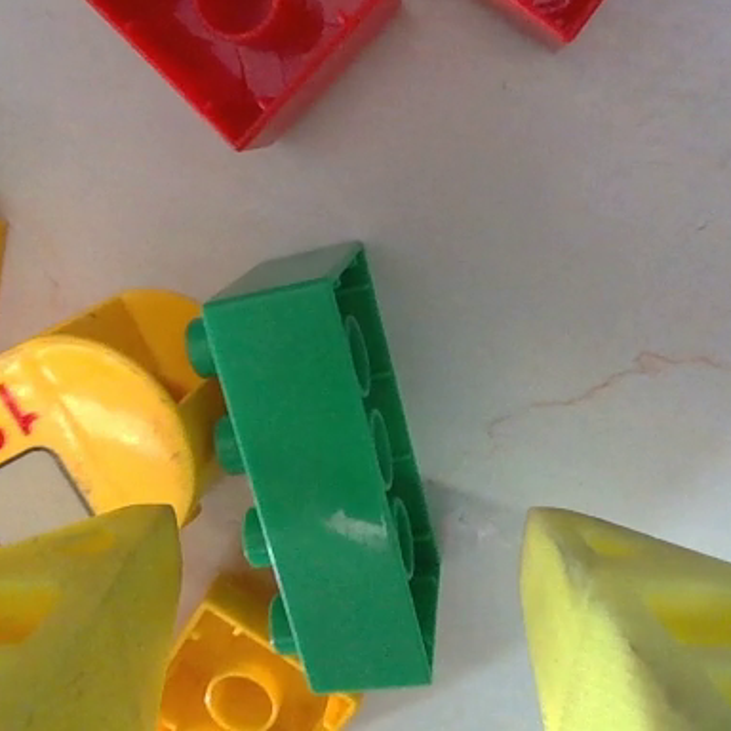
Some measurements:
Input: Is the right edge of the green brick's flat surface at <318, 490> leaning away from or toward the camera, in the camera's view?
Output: toward
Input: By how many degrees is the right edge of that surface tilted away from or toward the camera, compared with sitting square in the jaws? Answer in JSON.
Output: {"direction": "toward", "degrees": 8}
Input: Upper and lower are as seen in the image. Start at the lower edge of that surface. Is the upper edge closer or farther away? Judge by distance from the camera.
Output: closer
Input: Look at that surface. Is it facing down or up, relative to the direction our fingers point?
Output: up
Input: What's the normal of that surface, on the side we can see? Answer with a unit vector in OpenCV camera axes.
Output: (-0.12, 0.32, -0.94)
